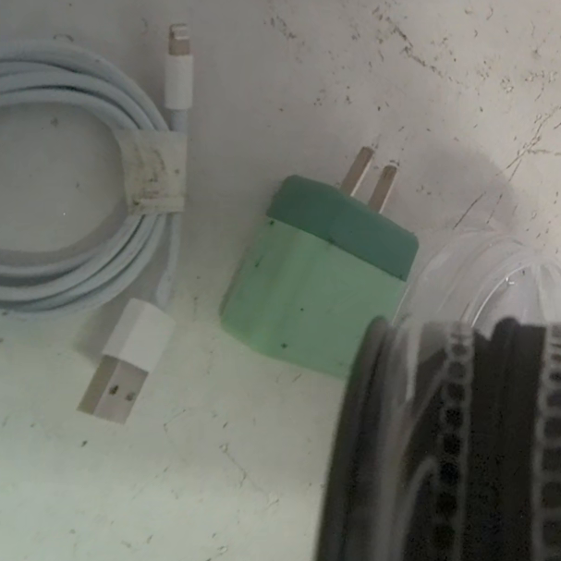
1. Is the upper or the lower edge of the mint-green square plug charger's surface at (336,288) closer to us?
Upper.
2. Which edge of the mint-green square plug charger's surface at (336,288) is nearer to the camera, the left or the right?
Left.
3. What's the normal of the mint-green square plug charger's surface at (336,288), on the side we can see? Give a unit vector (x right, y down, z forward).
(0.50, 0.27, -0.83)
